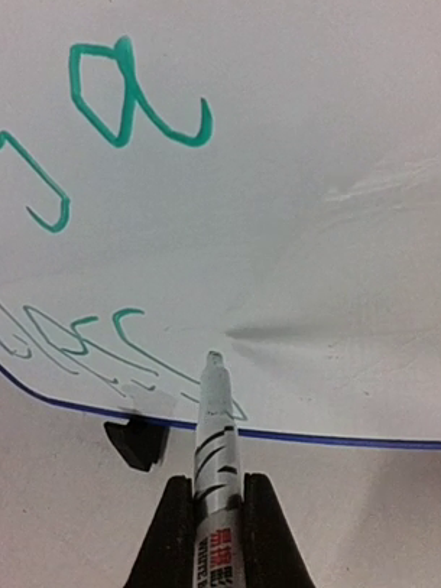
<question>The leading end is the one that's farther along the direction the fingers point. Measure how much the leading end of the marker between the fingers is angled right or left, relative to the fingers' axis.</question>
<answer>left by 1 degree</answer>
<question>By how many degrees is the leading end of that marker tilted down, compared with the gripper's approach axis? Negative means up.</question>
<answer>11</answer>
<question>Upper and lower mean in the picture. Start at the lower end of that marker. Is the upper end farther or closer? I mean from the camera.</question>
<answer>farther</answer>
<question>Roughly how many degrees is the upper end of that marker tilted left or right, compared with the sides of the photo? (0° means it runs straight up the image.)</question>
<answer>left by 1 degree</answer>
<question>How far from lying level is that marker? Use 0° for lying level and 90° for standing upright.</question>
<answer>38 degrees</answer>
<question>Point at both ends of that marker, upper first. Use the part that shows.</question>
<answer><214, 351> and <219, 587></answer>
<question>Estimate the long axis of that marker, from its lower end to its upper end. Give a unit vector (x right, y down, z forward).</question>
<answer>[-0.02, -0.36, 0.93]</answer>
